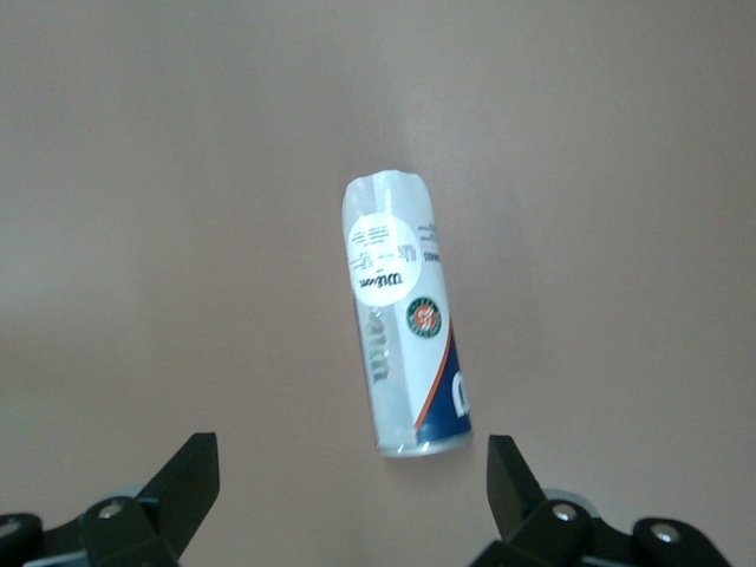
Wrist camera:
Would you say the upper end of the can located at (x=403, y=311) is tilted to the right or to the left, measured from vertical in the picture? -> Left.
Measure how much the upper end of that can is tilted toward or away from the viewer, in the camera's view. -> Away by 5 degrees.
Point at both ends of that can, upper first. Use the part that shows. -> (x=380, y=171) and (x=427, y=454)
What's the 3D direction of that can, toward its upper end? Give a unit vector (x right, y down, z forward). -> (-0.16, -0.98, 0.14)
